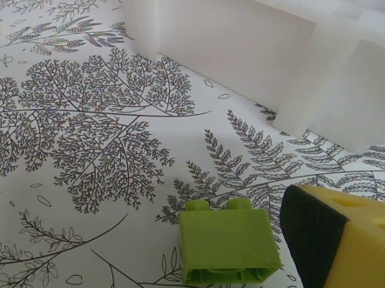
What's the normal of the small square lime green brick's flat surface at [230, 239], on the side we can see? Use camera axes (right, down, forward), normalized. [0.05, -0.45, -0.89]
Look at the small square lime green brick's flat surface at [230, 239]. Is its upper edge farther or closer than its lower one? farther
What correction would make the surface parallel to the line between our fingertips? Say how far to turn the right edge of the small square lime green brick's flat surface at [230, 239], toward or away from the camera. turn it away from the camera by 8°
